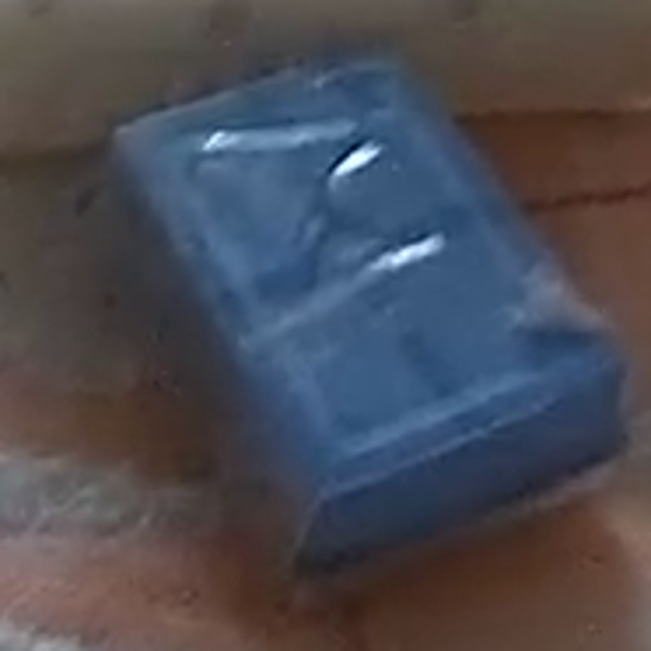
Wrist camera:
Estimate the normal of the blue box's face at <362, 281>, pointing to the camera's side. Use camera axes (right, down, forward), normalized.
(0.05, -0.51, -0.86)
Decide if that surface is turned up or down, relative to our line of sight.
Up.
